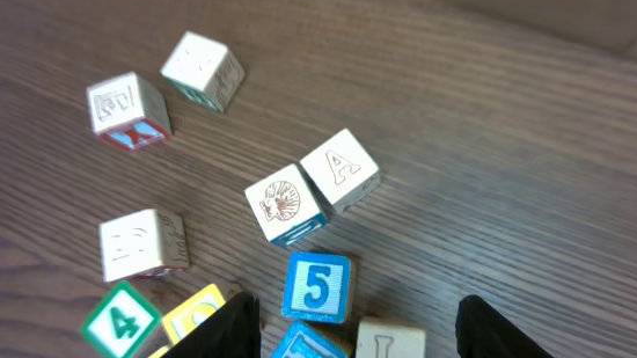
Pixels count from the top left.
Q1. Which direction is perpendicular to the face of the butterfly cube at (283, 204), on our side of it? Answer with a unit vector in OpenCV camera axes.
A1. [-0.20, -0.27, -0.94]

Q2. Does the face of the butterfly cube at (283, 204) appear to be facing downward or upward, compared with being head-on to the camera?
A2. upward

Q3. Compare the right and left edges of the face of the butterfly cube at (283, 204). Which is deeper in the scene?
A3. the left edge

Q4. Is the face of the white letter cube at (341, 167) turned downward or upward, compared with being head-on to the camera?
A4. upward

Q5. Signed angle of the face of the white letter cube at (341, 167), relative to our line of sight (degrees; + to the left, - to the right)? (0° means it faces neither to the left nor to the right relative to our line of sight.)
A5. 6

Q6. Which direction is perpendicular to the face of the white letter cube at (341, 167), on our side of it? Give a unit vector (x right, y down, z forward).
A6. [-0.16, -0.27, -0.95]

